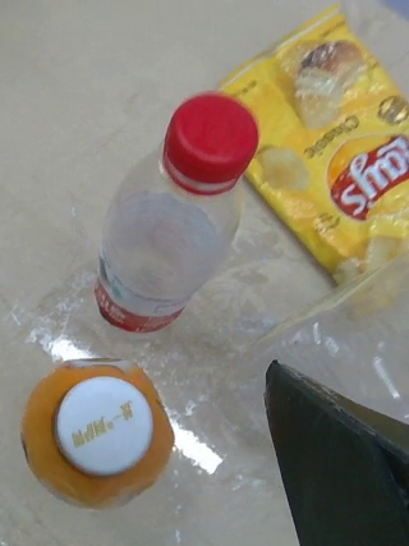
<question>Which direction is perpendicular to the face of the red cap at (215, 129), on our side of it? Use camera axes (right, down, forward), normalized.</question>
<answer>(0.20, -0.31, -0.93)</answer>
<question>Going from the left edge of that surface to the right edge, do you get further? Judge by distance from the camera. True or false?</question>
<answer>True.</answer>
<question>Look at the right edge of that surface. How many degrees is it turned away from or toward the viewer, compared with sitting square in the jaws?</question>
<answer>3 degrees away from the viewer.</answer>
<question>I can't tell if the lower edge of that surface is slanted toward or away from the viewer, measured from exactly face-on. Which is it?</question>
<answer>Toward the viewer.</answer>
